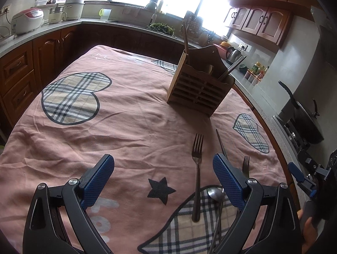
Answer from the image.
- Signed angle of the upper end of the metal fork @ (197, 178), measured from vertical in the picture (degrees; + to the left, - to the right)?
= 0
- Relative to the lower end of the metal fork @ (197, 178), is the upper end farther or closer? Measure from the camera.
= Farther.
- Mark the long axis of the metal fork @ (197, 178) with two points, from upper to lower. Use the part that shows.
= (196, 133) and (196, 222)
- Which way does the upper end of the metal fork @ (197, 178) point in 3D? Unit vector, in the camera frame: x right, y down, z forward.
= (0.10, -0.70, 0.71)
